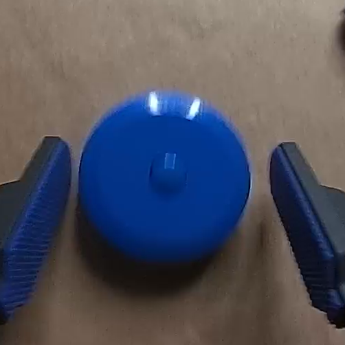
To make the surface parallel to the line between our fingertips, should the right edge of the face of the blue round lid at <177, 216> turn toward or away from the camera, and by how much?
Turn it toward the camera by 5°
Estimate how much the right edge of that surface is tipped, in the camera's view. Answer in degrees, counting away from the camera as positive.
7
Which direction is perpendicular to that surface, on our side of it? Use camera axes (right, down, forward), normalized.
[0.11, -0.07, -0.99]
